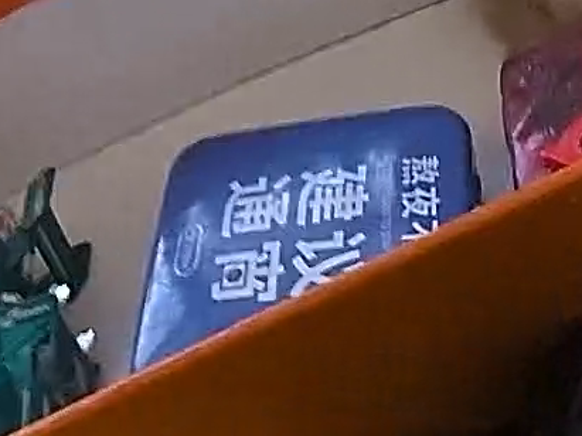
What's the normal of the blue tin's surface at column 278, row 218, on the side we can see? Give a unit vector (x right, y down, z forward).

x=-0.25, y=-0.59, z=-0.77

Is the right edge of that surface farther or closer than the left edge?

closer

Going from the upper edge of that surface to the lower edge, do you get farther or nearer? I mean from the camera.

nearer

